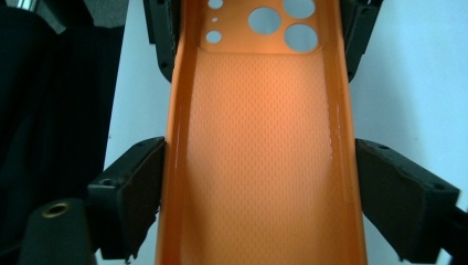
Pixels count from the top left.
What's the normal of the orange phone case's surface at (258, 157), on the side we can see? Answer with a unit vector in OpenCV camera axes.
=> x=-0.02, y=-0.24, z=-0.97
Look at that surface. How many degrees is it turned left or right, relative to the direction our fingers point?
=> 2 deg left.
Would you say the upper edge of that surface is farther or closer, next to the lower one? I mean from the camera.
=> Farther.
